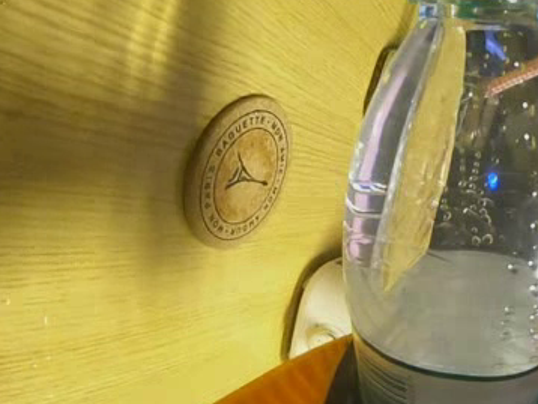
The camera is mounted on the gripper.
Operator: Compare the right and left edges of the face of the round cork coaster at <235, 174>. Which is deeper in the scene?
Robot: Right.
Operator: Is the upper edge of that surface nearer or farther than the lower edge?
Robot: Nearer.
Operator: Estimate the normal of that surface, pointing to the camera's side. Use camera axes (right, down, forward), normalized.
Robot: x=0.82, y=0.25, z=-0.51
